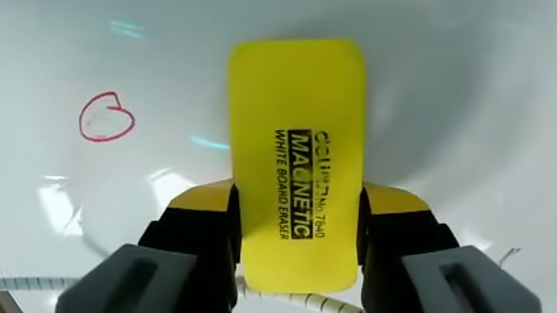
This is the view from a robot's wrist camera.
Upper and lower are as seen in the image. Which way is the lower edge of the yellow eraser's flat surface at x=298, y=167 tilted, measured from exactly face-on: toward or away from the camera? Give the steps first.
Normal (right, down, forward): x=-0.09, y=0.28, z=-0.96
Result: away
